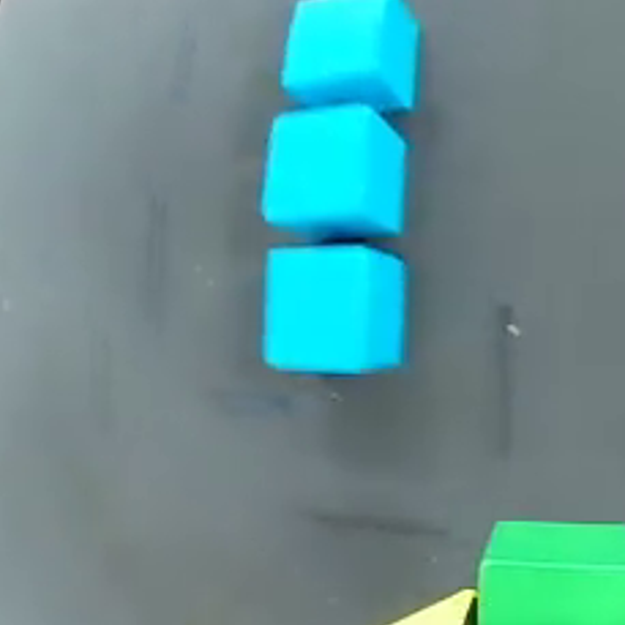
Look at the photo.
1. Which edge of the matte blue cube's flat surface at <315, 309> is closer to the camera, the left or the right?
right
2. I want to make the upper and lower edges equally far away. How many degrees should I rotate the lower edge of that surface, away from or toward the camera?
turn it 4 degrees away from the camera
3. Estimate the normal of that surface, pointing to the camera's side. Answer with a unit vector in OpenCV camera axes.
(-0.45, -0.05, -0.89)
